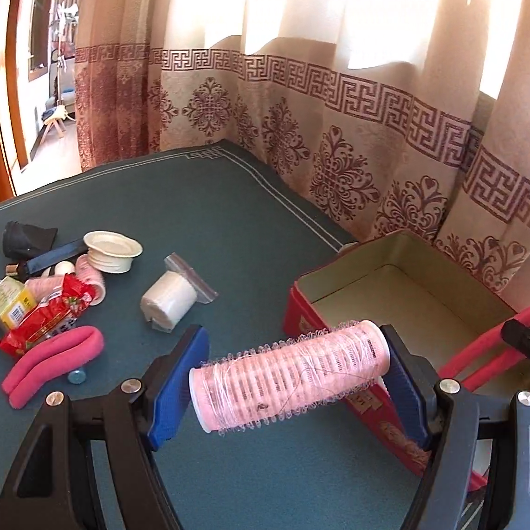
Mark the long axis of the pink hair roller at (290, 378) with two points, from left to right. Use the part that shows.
(193, 405) and (385, 340)

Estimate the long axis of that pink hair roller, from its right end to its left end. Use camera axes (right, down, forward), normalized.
[-0.95, 0.25, -0.17]

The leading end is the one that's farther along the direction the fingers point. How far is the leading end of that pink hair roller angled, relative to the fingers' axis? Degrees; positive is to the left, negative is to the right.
-72

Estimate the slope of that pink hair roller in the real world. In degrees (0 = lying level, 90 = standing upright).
8 degrees.

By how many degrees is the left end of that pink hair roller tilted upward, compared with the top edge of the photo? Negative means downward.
-19

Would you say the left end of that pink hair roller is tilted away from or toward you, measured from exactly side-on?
Toward.

